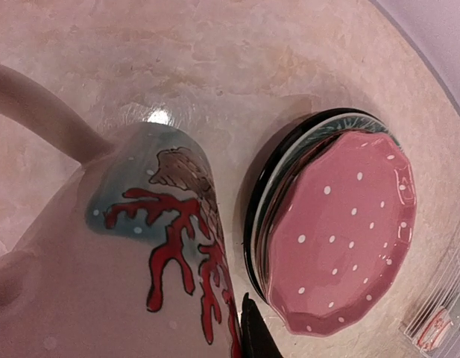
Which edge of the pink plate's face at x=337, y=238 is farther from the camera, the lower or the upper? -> the lower edge
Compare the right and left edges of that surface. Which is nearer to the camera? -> the left edge
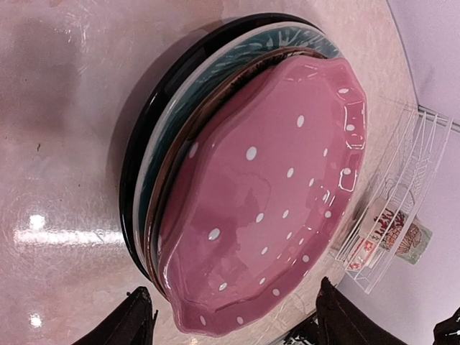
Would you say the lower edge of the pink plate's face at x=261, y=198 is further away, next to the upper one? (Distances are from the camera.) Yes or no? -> yes
